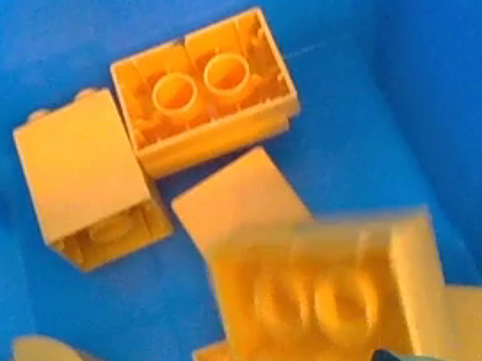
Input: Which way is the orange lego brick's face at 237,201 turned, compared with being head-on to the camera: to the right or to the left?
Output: To the left.
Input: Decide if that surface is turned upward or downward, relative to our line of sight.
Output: Upward.
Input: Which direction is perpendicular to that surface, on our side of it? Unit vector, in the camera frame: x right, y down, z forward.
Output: (-0.17, -0.35, -0.92)
